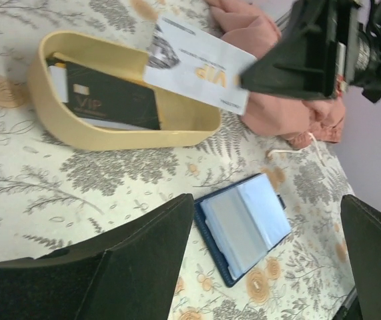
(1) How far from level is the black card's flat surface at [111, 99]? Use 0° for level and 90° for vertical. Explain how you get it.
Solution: Normal (right, down, forward): x=0.59, y=-0.41, z=-0.69
Up: x=0.60, y=-0.43, z=-0.68
Result: 1 degree
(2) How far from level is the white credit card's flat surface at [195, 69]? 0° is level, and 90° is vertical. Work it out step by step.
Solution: Normal (right, down, forward): x=0.30, y=0.14, z=-0.94
Up: x=0.60, y=-0.43, z=-0.68
Result: 41 degrees
